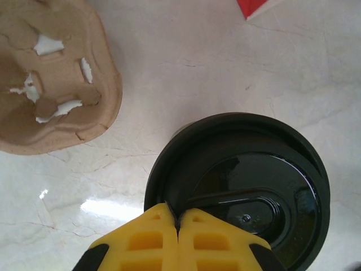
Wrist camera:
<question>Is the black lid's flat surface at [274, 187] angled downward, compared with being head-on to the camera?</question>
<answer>yes</answer>
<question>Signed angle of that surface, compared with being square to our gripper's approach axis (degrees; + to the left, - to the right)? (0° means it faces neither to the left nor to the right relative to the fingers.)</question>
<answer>-4</answer>
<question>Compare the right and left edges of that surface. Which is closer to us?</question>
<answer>the left edge</answer>
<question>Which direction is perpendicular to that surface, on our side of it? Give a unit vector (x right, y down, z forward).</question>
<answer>(0.08, 0.26, -0.96)</answer>
